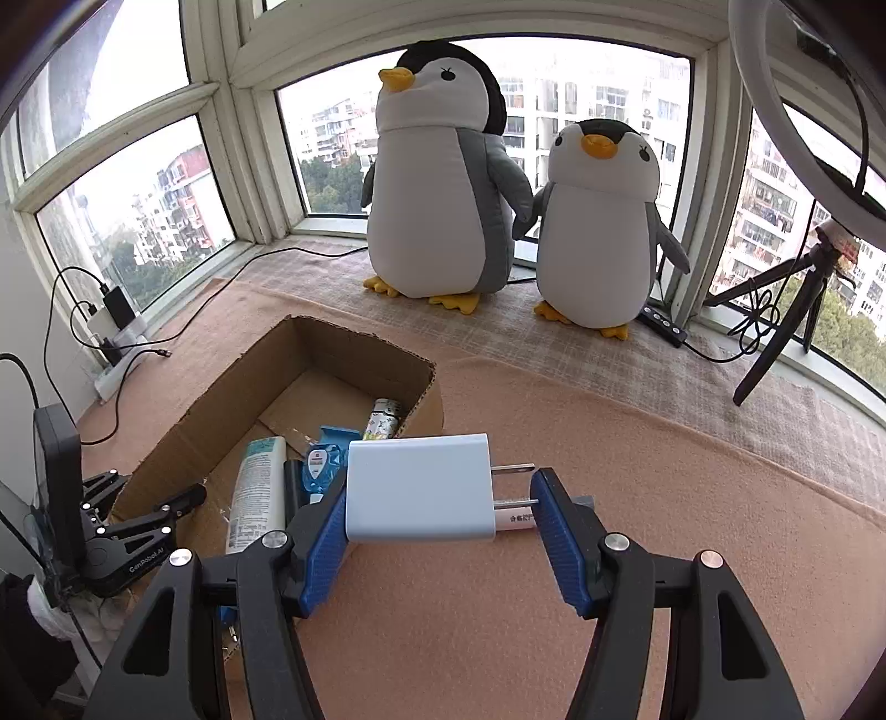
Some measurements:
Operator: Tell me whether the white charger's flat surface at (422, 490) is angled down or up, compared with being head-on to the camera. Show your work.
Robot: Normal (right, down, forward): (-0.03, -0.56, -0.83)
Result: Up.
